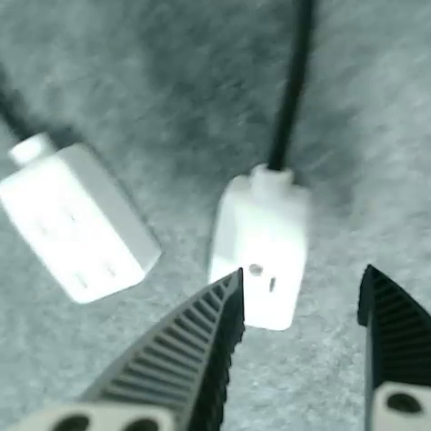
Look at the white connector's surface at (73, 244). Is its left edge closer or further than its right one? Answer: Further
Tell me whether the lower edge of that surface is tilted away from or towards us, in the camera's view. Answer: Away
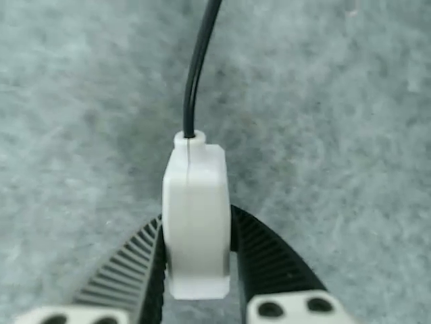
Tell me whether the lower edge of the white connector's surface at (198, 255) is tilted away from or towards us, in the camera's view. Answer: Away
